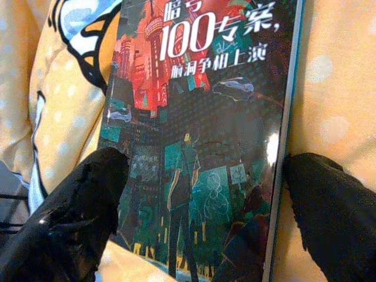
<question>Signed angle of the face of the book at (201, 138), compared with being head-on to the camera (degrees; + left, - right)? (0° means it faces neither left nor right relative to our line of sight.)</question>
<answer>38</answer>
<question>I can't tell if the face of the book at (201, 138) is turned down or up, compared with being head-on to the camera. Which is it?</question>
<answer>up</answer>
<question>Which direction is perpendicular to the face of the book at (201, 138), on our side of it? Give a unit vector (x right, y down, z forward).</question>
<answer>[-0.65, -0.16, -0.74]</answer>
